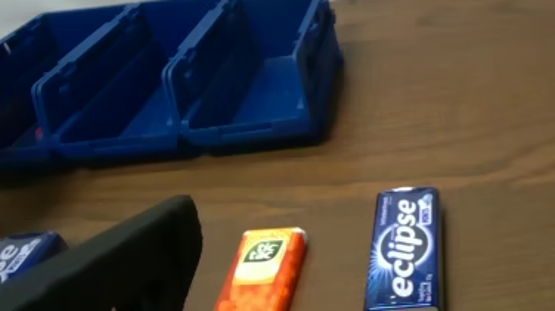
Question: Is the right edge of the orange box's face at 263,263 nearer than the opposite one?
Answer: yes

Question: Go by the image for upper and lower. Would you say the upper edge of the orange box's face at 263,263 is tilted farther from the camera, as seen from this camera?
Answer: yes

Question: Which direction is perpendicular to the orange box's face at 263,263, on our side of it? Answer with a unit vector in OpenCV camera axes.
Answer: [-0.27, -0.73, -0.63]

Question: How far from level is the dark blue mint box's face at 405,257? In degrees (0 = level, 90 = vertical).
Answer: 2°

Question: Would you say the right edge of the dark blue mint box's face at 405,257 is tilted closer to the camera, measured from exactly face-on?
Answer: yes

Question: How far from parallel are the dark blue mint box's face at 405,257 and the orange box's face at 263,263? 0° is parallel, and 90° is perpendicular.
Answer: 2°

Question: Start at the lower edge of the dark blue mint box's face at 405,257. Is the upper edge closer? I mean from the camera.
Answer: no

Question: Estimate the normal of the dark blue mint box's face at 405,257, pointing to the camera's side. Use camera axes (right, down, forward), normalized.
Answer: [-0.29, -0.71, -0.64]

